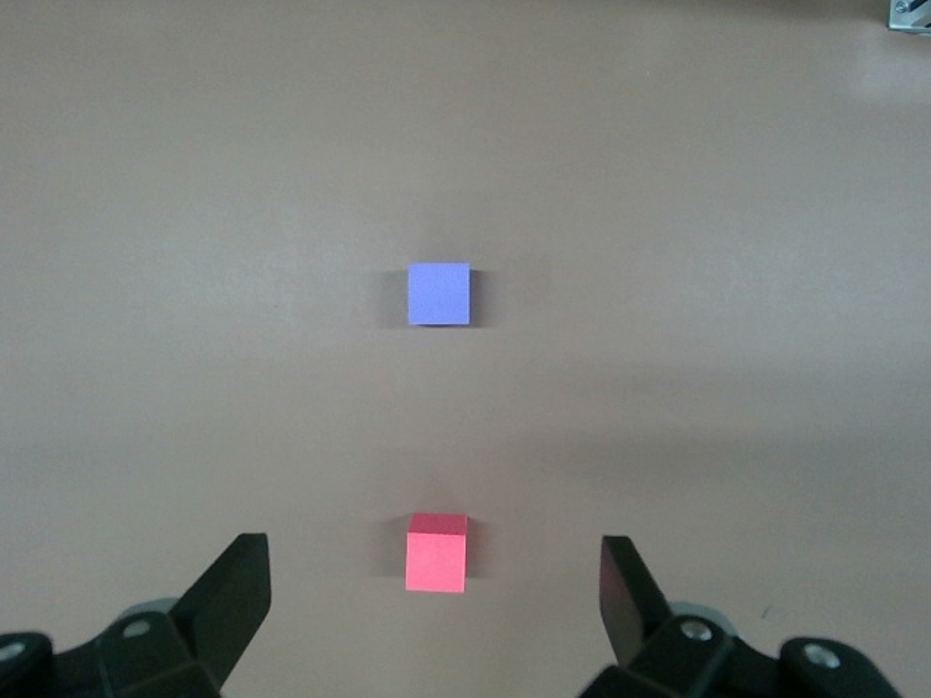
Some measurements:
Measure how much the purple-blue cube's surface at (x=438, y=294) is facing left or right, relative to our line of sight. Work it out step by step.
Normal (right, down, forward): [0.00, 0.04, -1.00]
Result: Left by 3 degrees
